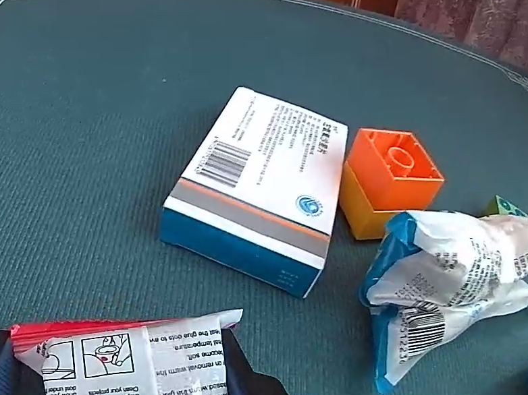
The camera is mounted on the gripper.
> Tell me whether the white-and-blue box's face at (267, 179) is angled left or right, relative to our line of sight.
Right.
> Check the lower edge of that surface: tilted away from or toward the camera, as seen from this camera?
Toward the camera.
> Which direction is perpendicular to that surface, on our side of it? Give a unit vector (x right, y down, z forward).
[0.26, -0.69, -0.68]
